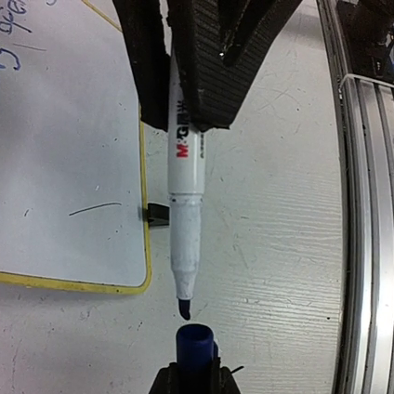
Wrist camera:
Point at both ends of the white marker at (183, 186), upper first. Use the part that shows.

(178, 53) and (189, 319)

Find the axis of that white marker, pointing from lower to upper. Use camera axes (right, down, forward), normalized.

x=-0.04, y=-0.99, z=-0.13

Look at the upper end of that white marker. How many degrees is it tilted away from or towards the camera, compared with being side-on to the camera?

7° towards.

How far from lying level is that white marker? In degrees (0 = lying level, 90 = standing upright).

32°.

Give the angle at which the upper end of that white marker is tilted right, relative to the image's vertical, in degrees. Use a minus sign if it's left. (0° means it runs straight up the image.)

-2

